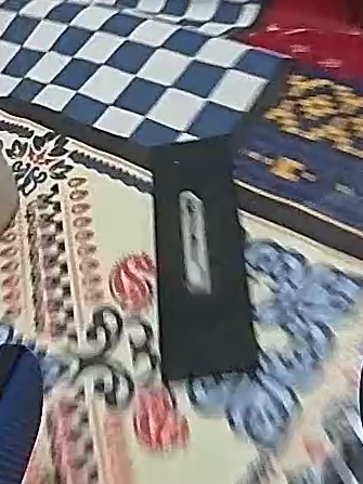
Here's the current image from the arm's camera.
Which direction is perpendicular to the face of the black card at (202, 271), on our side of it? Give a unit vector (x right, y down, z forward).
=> [-0.19, -0.52, -0.84]
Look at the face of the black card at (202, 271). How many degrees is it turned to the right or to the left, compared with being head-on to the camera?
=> 11 degrees left
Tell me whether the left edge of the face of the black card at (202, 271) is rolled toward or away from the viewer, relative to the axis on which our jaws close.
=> away
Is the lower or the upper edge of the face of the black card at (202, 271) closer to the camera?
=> lower
